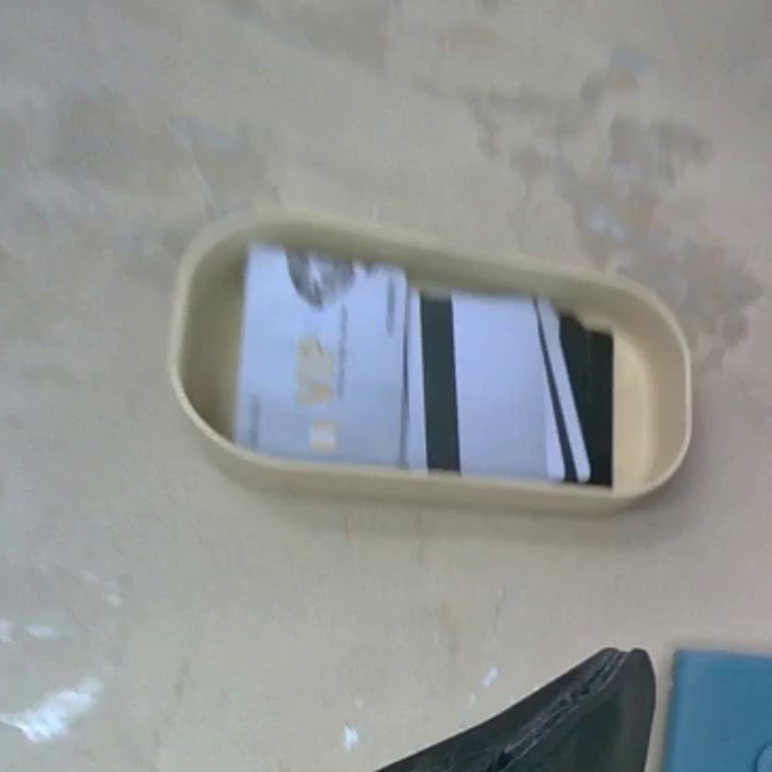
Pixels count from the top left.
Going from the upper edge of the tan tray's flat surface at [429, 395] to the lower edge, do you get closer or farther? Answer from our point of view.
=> closer
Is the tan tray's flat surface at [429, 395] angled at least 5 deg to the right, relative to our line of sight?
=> yes
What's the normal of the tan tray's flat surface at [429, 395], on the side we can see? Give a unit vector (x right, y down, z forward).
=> (0.18, -0.36, -0.91)
